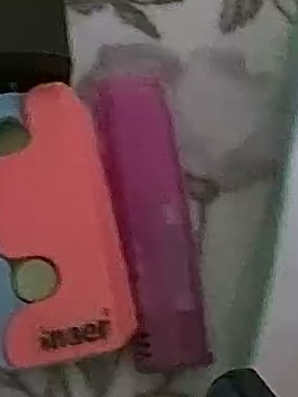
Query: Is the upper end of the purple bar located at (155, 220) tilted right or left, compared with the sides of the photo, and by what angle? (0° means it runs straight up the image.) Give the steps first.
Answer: Ends: upper (123, 73); lower (180, 369)
Result: left by 11°
